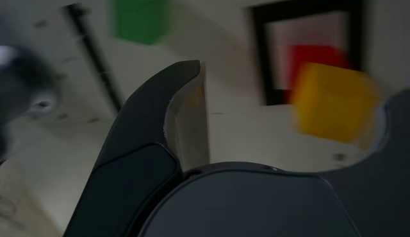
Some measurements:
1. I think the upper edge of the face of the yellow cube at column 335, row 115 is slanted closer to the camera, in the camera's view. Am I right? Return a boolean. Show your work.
Normal (right, down, forward): [-0.24, 0.52, -0.82]
Result: true
